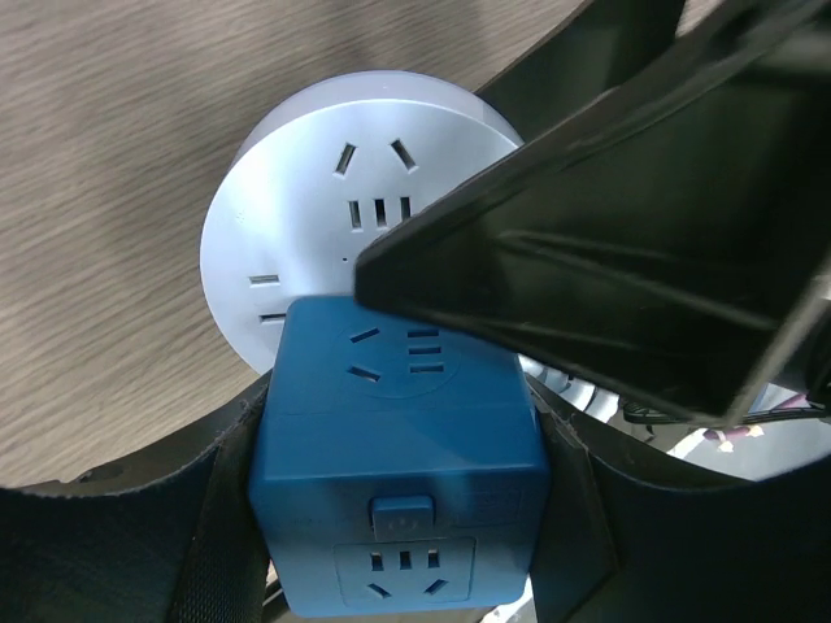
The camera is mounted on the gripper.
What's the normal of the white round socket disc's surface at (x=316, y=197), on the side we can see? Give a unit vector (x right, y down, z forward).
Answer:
[0.08, 0.54, -0.84]
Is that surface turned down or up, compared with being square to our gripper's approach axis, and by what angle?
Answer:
17 deg up
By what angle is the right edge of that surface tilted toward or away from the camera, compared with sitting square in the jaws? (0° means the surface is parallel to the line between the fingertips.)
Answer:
4 deg away from the camera
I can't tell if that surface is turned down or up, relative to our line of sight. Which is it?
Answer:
Down
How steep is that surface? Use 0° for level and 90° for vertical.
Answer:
29 deg
